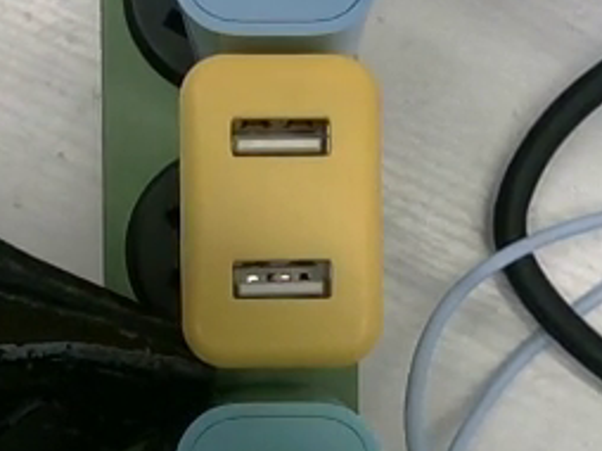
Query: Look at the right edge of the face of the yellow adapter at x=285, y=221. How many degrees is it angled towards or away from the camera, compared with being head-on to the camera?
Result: away from the camera by 1°
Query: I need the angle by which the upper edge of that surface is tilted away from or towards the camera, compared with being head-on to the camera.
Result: away from the camera by 9°
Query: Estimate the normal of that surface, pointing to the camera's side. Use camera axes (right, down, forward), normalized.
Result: (0.03, -0.14, -0.99)
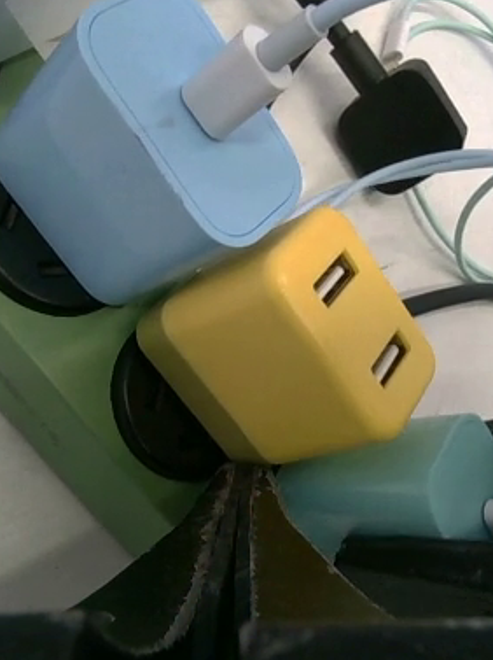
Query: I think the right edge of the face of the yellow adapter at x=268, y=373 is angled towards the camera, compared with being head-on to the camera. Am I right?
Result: yes
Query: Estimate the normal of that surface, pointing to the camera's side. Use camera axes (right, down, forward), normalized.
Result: (-0.45, 0.55, -0.71)
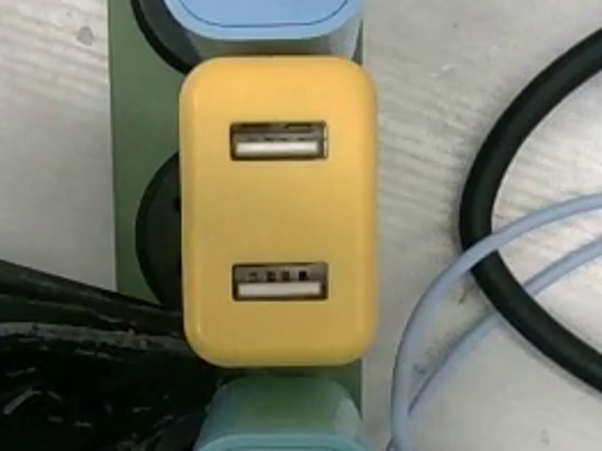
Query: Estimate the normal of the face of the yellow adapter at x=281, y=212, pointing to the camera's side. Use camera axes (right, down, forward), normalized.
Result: (-0.02, -0.08, -1.00)
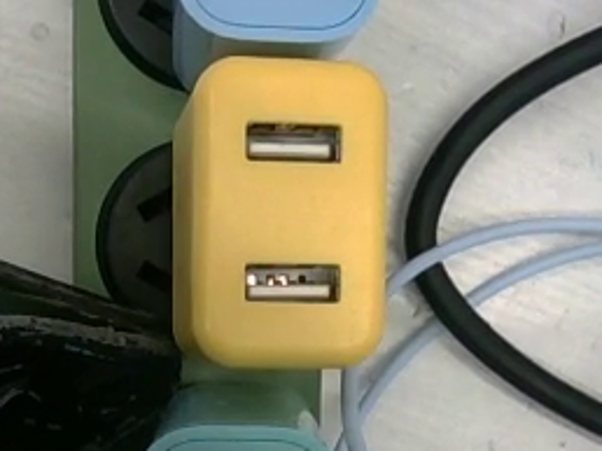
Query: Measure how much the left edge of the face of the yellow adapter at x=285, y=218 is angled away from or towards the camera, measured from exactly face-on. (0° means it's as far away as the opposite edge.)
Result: towards the camera by 9°
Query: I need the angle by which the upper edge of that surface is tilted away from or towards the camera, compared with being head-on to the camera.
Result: away from the camera by 6°
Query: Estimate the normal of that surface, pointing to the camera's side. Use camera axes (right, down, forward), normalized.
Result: (0.18, -0.09, -0.98)
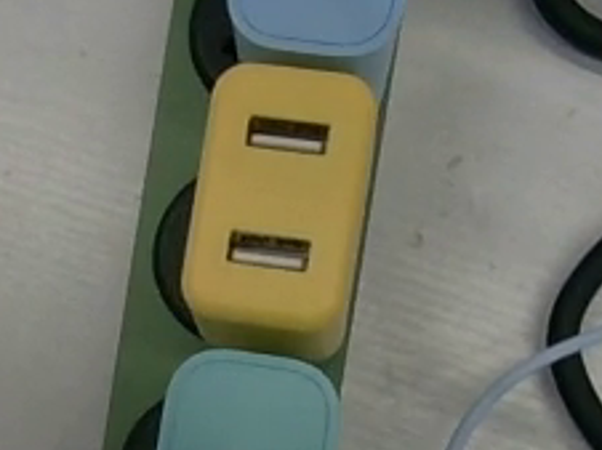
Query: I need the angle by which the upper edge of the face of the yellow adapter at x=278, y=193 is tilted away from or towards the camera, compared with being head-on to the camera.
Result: away from the camera by 17°
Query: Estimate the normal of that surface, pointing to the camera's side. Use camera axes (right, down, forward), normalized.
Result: (-0.02, -0.26, -0.96)
